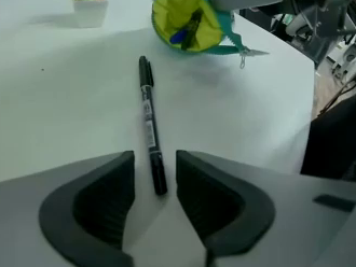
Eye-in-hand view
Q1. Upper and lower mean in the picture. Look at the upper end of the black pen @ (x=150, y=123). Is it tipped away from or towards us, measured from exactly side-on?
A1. away from us

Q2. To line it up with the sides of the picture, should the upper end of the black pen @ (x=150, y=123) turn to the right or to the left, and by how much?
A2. turn it to the right by 7°

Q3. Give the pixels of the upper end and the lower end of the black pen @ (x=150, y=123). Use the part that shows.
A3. (x=143, y=56) and (x=160, y=195)

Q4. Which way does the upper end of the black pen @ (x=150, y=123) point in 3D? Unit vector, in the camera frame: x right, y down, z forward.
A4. x=-0.20, y=-0.90, z=0.38

